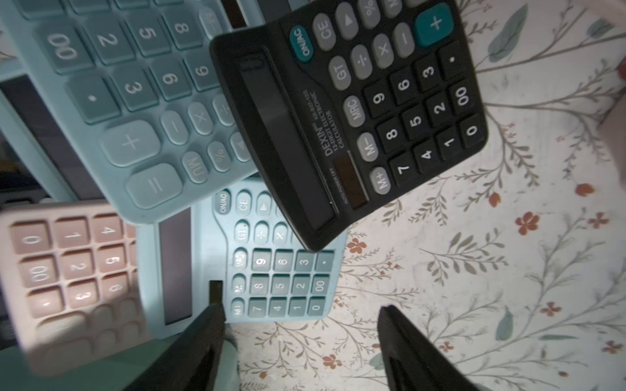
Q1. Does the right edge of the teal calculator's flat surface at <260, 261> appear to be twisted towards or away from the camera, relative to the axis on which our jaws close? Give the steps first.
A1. Normal (right, down, forward): x=0.23, y=0.34, z=-0.91
Line between the fingertips: x=1.00, y=0.01, z=0.04
Result: Away from the camera.

